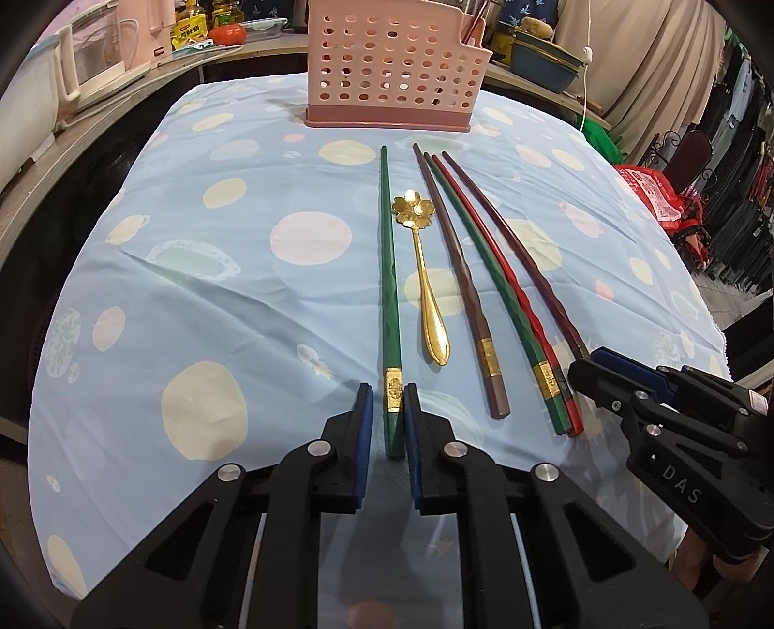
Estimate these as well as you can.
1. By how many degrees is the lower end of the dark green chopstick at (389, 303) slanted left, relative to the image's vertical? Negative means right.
-2
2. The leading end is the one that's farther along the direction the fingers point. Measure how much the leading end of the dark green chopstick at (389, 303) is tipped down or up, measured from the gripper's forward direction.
up by 43°
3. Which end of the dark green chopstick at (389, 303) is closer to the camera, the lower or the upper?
lower
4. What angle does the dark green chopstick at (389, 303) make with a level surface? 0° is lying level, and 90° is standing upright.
1°
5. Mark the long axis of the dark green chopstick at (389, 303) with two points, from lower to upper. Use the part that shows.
(395, 460) and (382, 145)
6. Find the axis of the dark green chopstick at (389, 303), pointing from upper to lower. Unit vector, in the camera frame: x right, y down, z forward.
[0.03, 0.85, -0.52]
